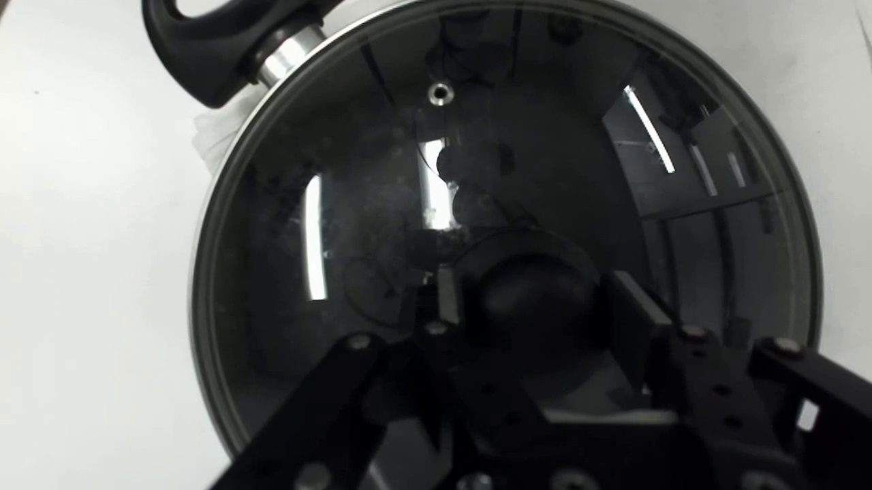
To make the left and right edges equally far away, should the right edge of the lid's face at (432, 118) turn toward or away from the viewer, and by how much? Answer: Turn it 2° toward the viewer.
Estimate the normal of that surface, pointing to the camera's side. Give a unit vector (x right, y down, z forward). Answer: x=0.04, y=0.11, z=-0.99
